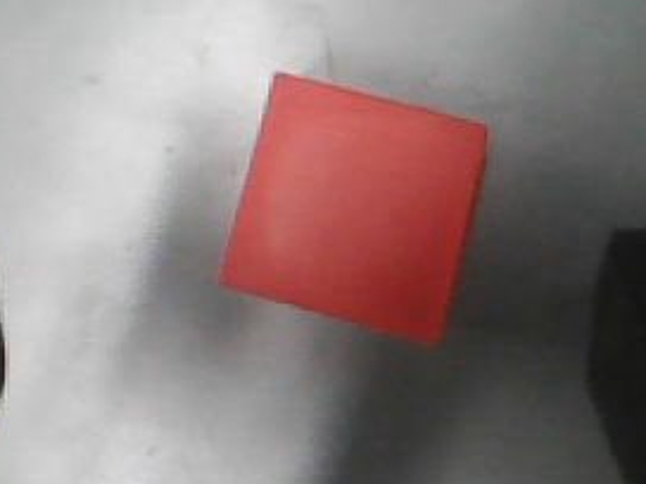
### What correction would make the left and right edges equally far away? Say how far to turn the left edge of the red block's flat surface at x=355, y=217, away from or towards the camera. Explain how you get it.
Normal (right, down, forward): [0.00, 0.10, -1.00]
Result: turn it 2° away from the camera

